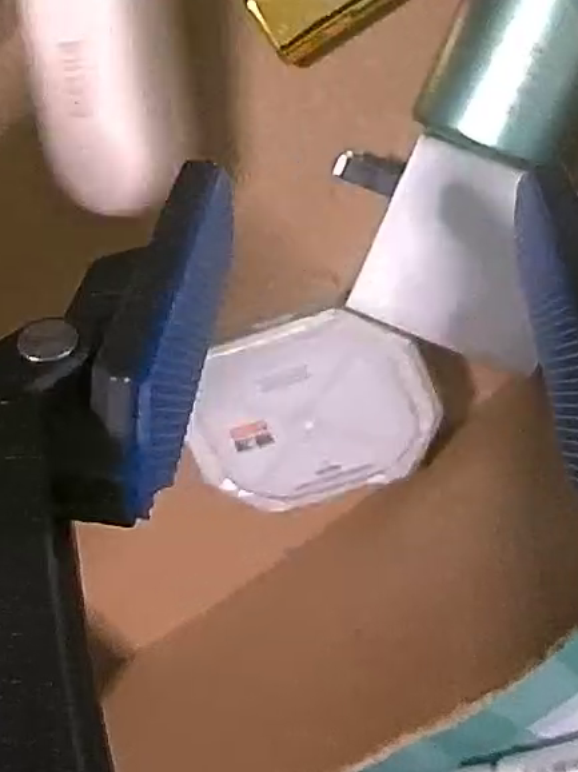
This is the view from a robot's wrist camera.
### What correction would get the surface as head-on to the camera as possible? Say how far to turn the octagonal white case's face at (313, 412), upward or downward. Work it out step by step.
Normal (right, down, forward): [-0.17, 0.35, -0.92]
Result: turn it 23 deg up

